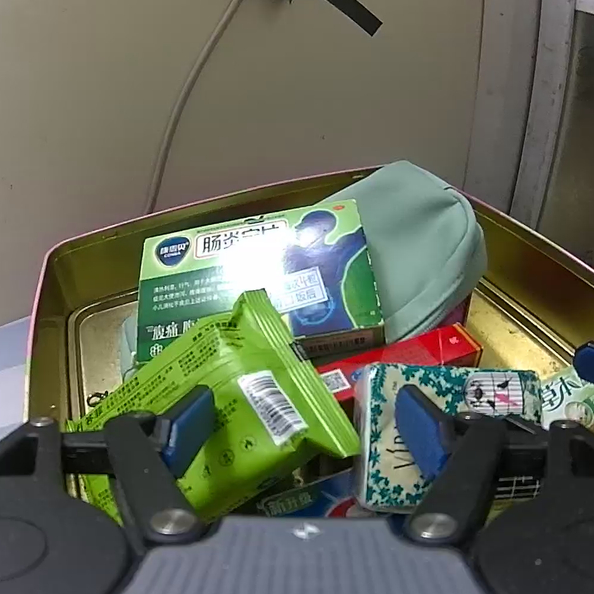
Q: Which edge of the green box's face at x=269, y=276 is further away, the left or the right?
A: Left
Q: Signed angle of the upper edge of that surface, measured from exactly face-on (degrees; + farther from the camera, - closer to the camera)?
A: 34
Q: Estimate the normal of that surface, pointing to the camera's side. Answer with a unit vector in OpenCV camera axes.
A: x=-0.13, y=-0.51, z=-0.85
